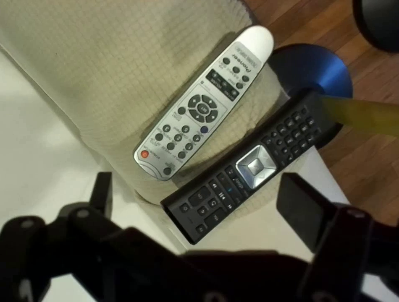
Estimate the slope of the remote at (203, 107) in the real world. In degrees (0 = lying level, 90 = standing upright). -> 1 degree
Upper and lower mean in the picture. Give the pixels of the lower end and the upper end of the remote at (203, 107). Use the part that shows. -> (146, 171) and (270, 32)
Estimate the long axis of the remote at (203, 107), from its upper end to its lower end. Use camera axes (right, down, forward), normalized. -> x=-0.66, y=0.75, z=0.01
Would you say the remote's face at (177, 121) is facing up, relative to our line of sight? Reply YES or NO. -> NO
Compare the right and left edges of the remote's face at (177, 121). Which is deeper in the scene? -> Right
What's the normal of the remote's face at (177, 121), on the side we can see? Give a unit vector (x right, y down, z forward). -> x=0.25, y=0.27, z=-0.93
